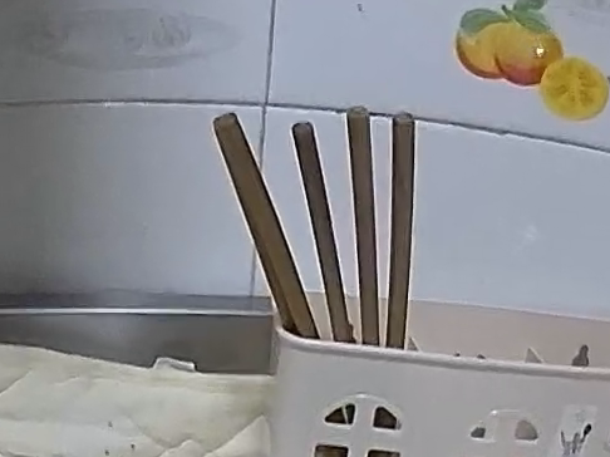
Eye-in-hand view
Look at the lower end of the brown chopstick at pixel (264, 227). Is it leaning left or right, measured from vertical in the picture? Right
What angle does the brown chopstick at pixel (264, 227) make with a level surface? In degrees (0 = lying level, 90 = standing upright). 60 deg
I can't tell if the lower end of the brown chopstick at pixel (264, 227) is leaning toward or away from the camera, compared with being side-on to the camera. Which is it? Away
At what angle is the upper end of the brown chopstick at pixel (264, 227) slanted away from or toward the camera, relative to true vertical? 24 deg toward
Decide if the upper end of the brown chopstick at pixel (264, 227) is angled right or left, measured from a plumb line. Left
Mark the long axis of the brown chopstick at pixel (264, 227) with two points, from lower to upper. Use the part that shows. (304, 341) and (223, 113)
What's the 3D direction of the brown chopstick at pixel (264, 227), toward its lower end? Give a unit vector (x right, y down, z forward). [0.24, 0.78, 0.58]
